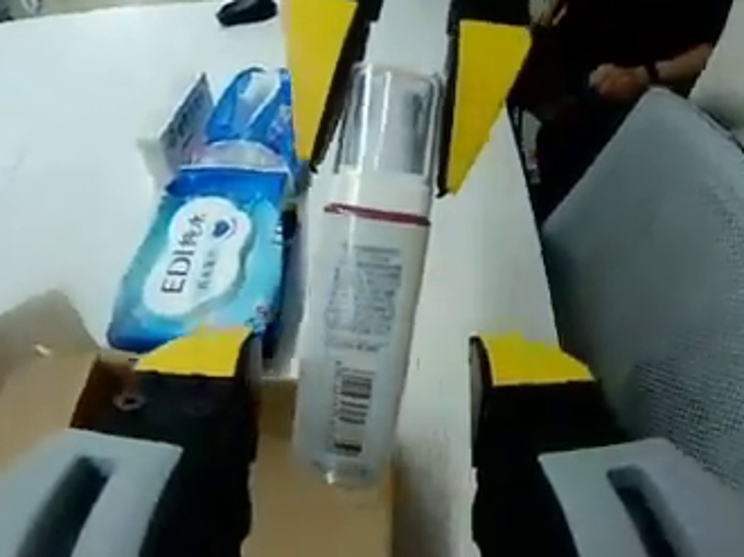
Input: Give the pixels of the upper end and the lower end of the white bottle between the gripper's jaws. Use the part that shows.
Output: <394, 68> and <337, 484>
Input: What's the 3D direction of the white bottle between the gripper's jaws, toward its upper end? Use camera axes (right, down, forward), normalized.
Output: x=0.13, y=-0.98, z=-0.14
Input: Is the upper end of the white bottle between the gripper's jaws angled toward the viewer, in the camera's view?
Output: yep
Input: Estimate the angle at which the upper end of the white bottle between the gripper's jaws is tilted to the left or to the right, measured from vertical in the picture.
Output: to the right by 8°
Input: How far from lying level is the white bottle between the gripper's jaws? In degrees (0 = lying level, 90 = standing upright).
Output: 42°
